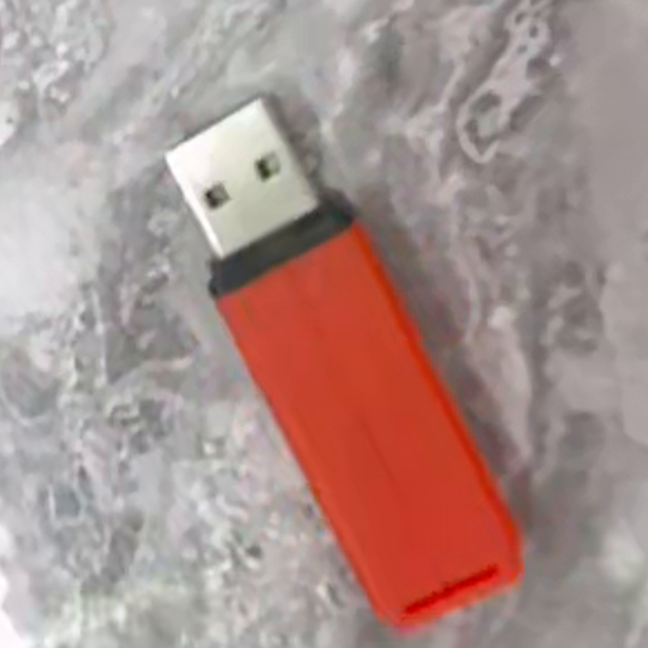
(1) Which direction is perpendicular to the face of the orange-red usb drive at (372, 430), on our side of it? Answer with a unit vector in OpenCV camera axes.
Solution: [0.00, 0.22, -0.98]
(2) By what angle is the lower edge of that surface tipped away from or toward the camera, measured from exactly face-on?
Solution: Away by 16°
